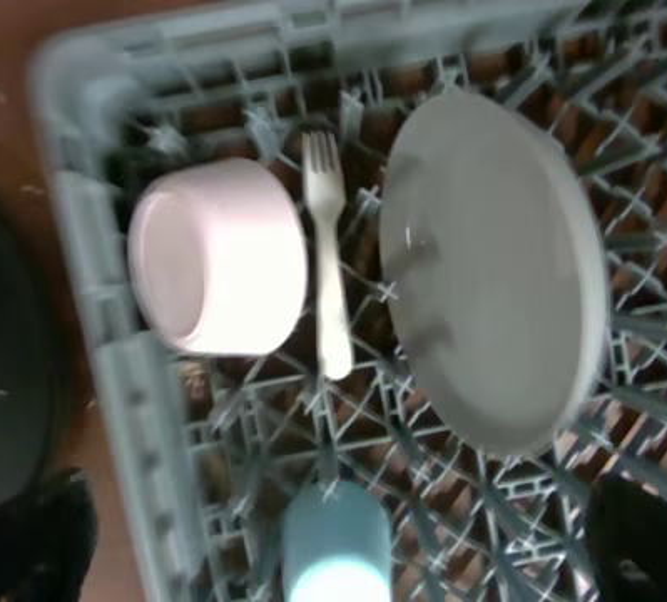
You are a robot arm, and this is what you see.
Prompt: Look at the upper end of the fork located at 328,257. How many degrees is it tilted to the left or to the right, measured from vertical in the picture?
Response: 4° to the left

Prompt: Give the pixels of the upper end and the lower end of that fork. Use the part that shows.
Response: 320,132 and 336,378

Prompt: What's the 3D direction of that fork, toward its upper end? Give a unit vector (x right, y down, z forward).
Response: x=-0.07, y=-1.00, z=-0.02

